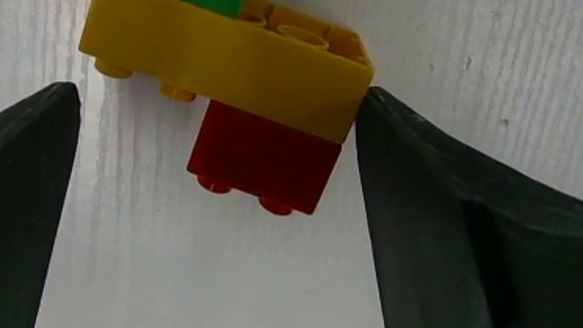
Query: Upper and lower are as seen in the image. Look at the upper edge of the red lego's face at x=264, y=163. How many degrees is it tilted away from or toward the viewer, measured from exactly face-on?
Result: 29 degrees toward the viewer
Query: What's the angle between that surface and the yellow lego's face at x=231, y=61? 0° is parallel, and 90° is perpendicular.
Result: 5 degrees
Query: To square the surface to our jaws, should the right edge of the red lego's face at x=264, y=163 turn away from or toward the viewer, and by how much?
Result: turn it 4 degrees away from the viewer
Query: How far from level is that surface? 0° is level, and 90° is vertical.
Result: 2 degrees
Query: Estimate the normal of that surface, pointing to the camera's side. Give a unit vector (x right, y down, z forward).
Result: (0.01, 0.48, -0.88)
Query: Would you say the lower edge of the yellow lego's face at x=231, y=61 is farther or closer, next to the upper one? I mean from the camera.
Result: farther
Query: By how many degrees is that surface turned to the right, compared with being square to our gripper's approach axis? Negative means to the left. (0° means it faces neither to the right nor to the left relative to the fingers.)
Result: -1
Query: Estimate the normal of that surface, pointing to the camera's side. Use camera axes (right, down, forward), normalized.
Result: (0.07, 0.42, -0.90)
